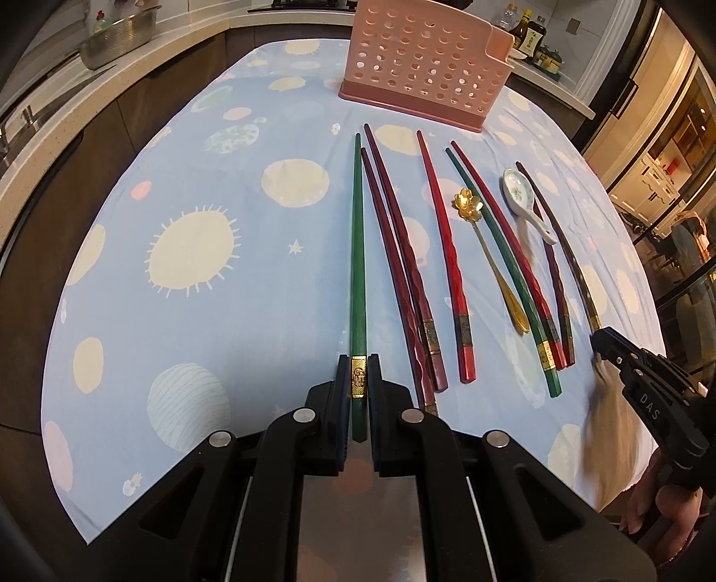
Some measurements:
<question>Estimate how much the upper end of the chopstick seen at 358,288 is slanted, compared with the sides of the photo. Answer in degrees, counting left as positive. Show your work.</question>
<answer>Ends: upper 357,134; lower 359,442
Result: 0</answer>
